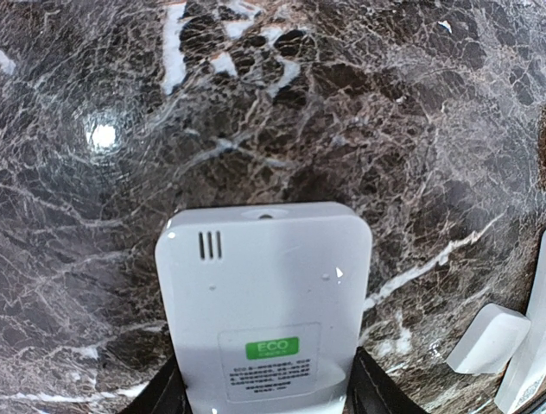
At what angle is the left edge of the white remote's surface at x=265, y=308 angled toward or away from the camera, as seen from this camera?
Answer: 7° toward
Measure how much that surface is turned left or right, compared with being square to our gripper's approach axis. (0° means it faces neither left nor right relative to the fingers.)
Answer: 7° right
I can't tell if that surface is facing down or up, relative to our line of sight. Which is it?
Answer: down
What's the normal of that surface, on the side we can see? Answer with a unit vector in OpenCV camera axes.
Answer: [0.13, 0.23, -0.97]
